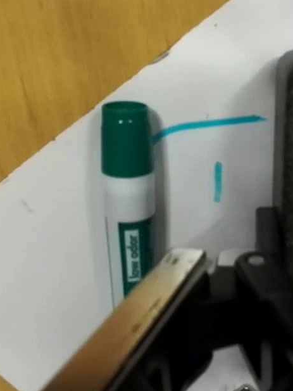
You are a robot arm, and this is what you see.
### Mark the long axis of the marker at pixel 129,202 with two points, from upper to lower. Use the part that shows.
129,101 and 130,305

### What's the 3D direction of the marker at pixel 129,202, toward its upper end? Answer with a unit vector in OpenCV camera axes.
[0.00, -0.95, -0.31]

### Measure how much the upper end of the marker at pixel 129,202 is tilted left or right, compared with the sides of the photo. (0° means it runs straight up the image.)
0 deg

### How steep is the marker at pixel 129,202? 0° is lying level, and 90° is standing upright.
5 deg

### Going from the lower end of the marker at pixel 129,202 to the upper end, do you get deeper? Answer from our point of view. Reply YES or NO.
NO

